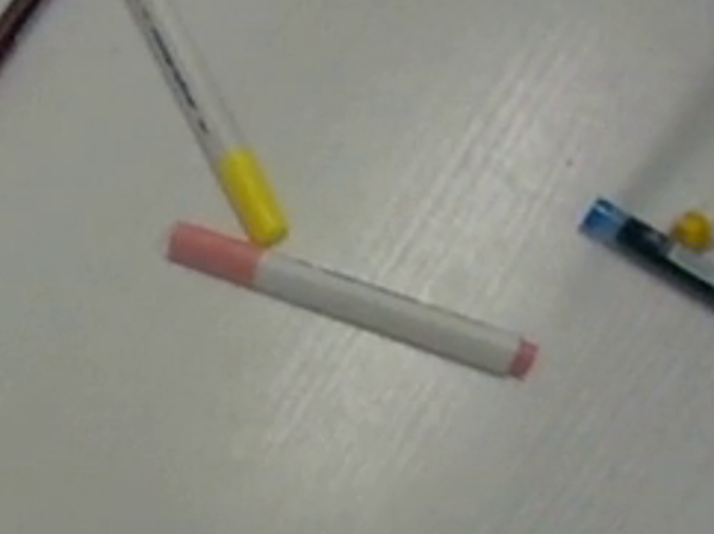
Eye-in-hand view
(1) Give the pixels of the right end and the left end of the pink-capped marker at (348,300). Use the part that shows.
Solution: (532,365) and (169,237)
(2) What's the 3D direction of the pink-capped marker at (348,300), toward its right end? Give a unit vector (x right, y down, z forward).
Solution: (0.94, 0.34, -0.05)
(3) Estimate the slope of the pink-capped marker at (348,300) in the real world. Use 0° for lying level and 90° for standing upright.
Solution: 0 deg
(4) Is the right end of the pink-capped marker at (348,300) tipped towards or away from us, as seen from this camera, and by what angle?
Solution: towards by 3 deg
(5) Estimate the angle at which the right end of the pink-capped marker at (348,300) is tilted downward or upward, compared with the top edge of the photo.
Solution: down by 19 deg
